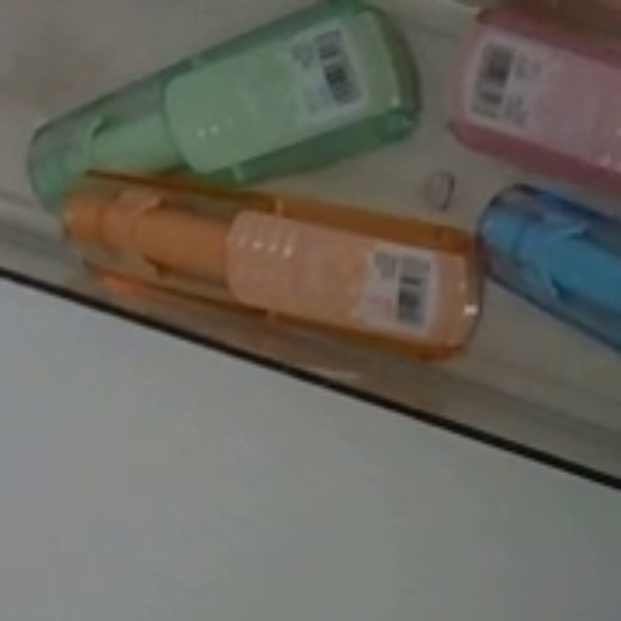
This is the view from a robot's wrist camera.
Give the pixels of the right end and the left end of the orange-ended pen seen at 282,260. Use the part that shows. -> 480,299 and 63,216
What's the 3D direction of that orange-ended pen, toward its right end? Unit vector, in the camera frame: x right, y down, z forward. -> [0.89, 0.14, -0.43]
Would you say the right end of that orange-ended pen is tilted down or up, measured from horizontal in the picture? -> Down
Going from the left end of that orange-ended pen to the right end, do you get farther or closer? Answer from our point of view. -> Closer
